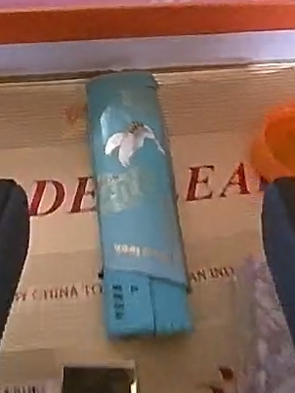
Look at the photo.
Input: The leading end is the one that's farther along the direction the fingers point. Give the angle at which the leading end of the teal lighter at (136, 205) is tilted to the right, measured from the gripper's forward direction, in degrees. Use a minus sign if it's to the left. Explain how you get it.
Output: Ends: upper (122, 72); lower (152, 337)
Axis, lower to upper (right, down, forward): [-0.11, -0.89, 0.43]
Fingers: [-0.01, -0.51, 0.86]
Result: -7
